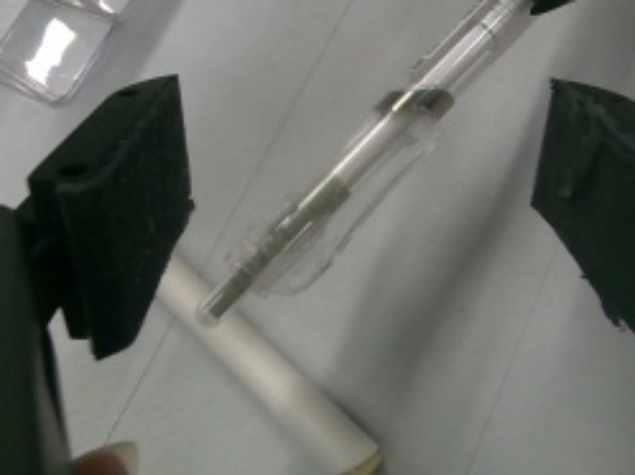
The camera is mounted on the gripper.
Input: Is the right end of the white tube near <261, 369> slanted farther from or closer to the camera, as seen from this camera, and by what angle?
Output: closer by 22°
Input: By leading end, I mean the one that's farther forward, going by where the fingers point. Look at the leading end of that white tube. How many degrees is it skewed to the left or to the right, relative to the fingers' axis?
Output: left by 52°
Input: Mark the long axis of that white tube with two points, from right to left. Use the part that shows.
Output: <373, 471> and <157, 274>
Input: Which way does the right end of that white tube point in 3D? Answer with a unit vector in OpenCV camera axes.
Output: (0.74, 0.53, -0.41)
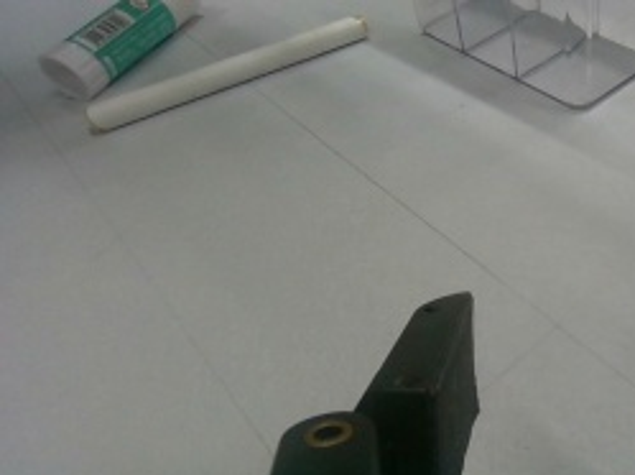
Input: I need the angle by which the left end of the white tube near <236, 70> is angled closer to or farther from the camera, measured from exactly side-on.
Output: closer by 1°
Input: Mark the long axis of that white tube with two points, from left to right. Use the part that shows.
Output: <88, 120> and <365, 26>
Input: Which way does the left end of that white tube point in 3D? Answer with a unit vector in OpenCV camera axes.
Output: (-0.90, 0.44, 0.00)
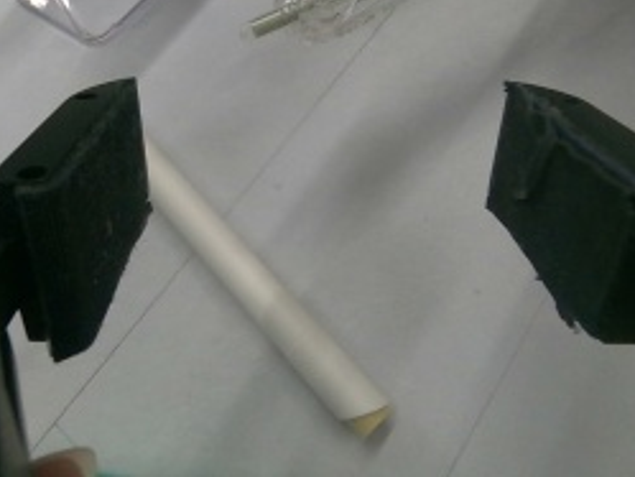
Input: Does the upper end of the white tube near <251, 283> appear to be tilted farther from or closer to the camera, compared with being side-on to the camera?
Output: farther
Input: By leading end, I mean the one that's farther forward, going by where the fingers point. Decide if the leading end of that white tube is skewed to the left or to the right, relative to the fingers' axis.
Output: left
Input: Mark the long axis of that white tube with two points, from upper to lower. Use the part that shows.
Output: <133, 150> and <379, 426>
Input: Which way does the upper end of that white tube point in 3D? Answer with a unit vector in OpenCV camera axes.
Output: (-0.67, -0.66, 0.34)
